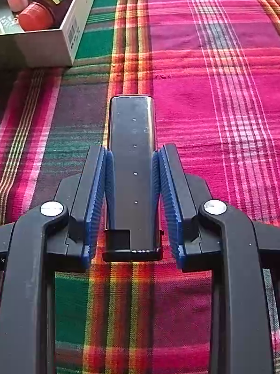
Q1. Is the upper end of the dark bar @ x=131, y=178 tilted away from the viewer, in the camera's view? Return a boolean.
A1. True

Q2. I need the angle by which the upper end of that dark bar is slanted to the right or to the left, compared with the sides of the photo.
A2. 2° left

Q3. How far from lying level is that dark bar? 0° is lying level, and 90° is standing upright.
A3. 3°

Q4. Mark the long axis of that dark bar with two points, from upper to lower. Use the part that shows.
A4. x=129, y=94 and x=134, y=261

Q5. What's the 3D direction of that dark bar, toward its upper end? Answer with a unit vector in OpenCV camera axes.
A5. x=-0.04, y=-0.90, z=0.44

